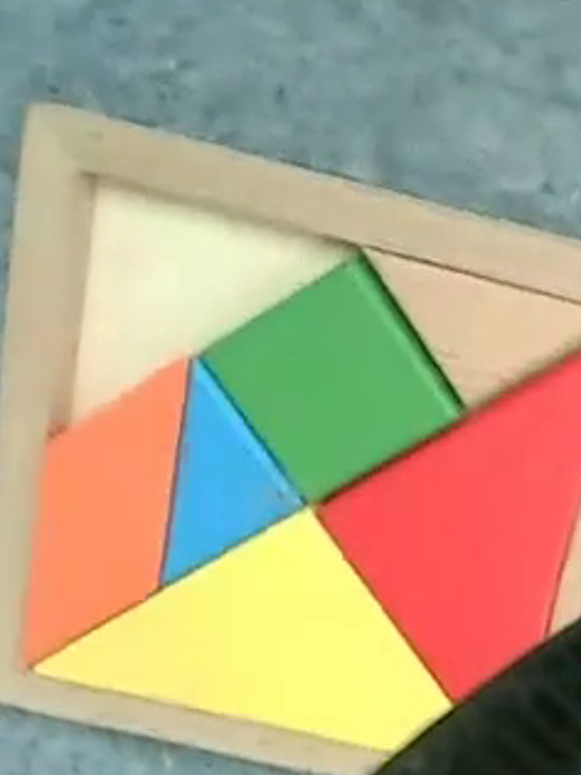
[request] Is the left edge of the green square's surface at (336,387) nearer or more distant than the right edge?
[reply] more distant
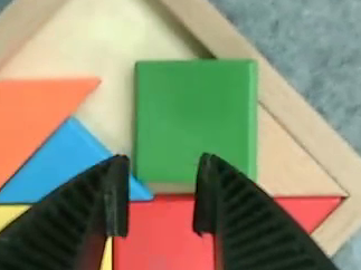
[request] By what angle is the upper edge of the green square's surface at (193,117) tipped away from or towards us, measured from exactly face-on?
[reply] towards by 6°
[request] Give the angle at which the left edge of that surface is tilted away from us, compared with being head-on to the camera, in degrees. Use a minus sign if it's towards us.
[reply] 6
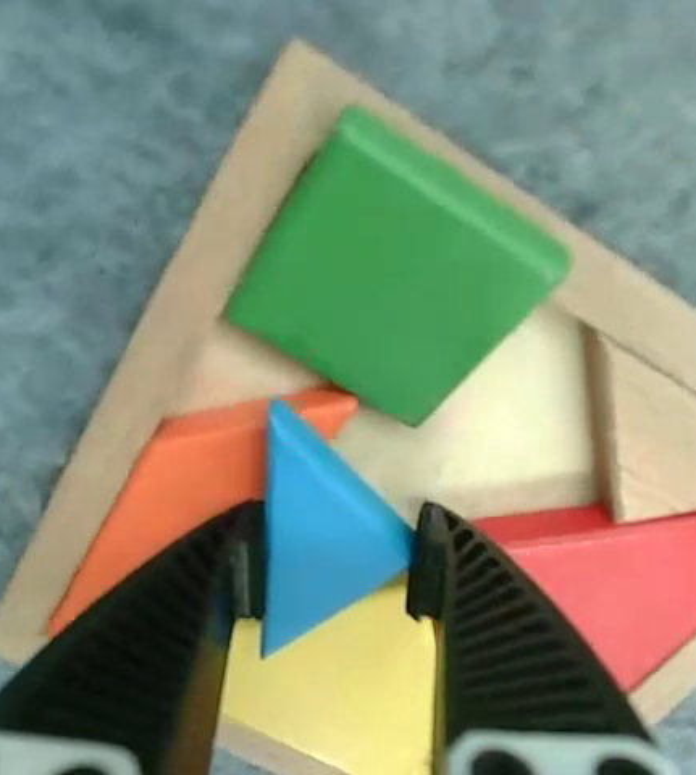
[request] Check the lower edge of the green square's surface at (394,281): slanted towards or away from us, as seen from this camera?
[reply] away
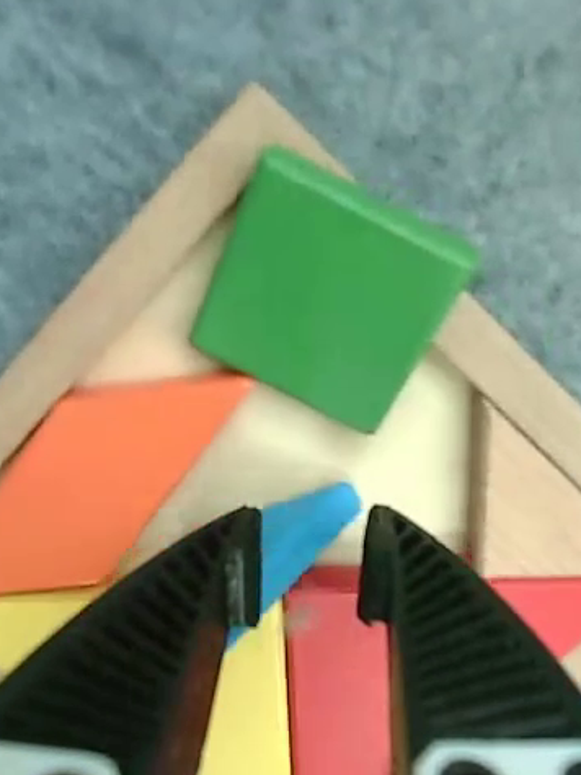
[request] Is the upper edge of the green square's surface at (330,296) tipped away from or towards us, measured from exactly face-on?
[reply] towards
